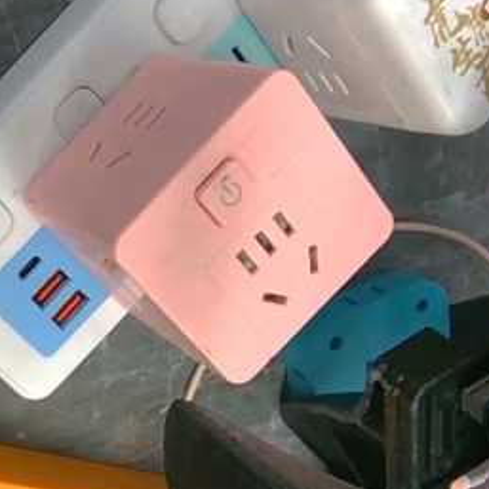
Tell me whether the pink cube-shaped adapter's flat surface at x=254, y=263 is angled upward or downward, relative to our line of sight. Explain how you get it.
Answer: Normal (right, down, forward): x=0.57, y=0.26, z=-0.78
Result: Downward
